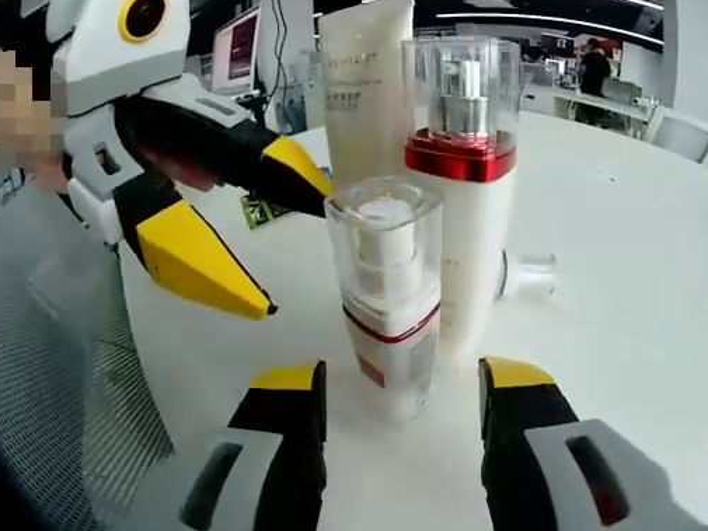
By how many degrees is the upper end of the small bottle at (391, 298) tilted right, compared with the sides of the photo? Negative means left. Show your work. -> Ends: upper (382, 177); lower (401, 418)
Result: -5
